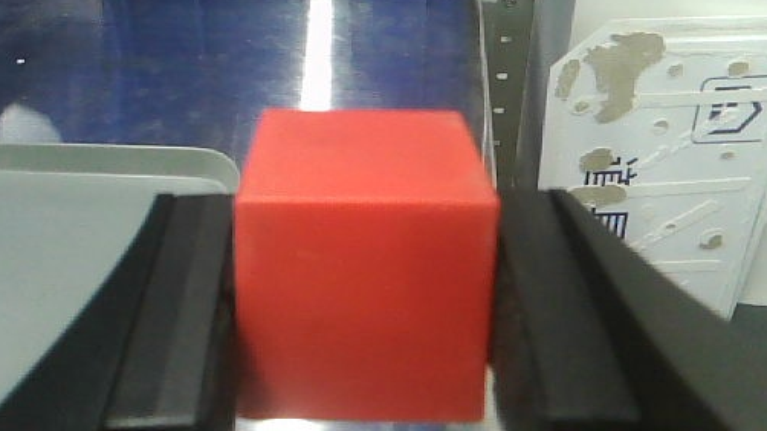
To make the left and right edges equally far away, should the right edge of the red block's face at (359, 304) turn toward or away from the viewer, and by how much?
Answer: turn it 5 degrees toward the viewer
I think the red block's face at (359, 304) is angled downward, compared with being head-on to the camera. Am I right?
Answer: yes
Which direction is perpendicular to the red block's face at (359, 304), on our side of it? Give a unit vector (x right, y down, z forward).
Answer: [0.09, 0.60, -0.80]
